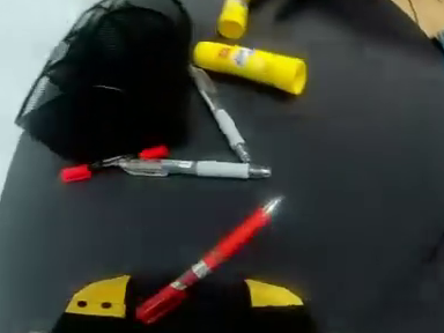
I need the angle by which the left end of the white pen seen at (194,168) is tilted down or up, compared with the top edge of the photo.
2 deg up.
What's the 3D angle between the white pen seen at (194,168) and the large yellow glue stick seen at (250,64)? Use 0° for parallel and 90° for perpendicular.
26 deg.
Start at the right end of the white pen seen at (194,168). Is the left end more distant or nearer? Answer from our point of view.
More distant.
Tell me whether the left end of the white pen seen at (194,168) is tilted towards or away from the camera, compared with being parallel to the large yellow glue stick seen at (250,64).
Towards the camera.
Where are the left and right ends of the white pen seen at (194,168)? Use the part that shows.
(117,166) and (271,171)
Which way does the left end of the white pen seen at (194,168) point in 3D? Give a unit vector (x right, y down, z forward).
[-0.95, -0.03, 0.32]
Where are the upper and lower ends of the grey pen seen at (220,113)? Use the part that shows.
(192,64) and (246,163)
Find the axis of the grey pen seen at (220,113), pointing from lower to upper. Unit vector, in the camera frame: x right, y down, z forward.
[-0.33, -0.76, 0.55]
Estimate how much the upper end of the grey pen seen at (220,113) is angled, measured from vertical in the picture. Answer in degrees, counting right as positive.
-29
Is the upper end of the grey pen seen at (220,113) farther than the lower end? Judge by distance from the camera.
Yes.
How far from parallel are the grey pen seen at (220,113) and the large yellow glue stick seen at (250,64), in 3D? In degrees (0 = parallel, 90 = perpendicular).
33 deg.
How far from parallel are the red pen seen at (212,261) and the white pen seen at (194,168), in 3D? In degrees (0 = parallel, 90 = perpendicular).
51 deg.
